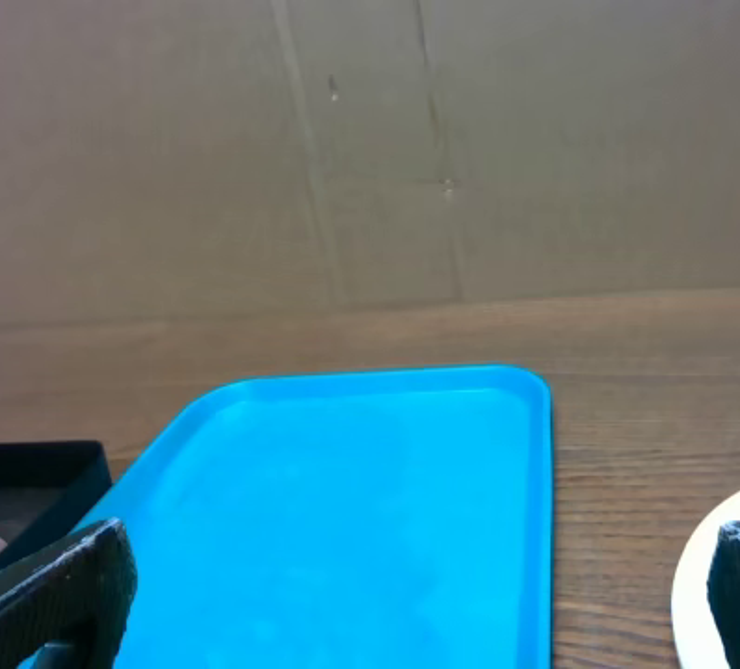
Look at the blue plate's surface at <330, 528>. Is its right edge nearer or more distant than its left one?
nearer

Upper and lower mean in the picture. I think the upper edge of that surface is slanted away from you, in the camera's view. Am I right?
yes

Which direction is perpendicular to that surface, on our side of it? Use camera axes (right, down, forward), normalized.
x=-0.21, y=-0.89, z=-0.40

